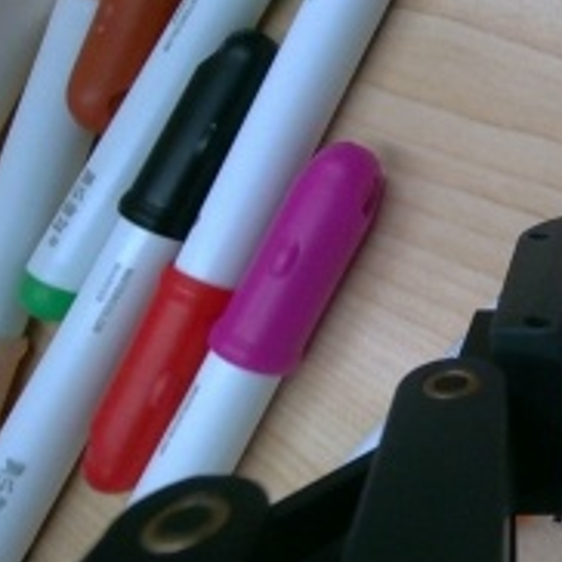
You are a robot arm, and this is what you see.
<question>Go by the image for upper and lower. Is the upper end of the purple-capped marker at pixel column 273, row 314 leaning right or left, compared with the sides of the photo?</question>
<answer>right</answer>
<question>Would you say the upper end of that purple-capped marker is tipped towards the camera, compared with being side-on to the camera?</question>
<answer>yep</answer>
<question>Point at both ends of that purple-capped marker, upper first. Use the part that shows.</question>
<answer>column 364, row 148 and column 165, row 511</answer>
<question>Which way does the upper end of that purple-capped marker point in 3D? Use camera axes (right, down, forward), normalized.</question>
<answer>[0.42, -0.86, -0.28]</answer>
